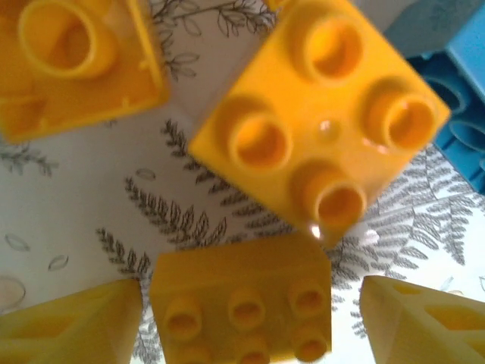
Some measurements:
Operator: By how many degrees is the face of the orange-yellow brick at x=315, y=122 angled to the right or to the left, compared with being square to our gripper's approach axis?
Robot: 5° right
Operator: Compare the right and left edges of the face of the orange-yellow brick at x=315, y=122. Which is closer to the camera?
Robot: Left
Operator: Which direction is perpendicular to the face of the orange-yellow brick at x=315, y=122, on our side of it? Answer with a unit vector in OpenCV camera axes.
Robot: [0.08, 0.33, -0.94]
